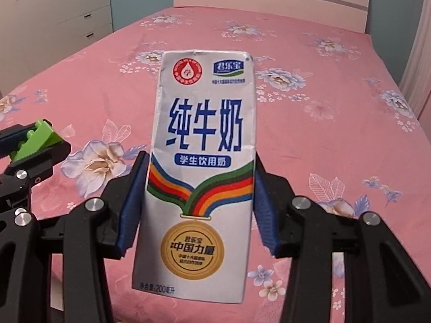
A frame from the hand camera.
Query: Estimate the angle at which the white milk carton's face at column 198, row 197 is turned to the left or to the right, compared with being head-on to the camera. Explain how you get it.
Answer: Normal (right, down, forward): x=-0.06, y=-0.15, z=-0.99
Result: 7° left
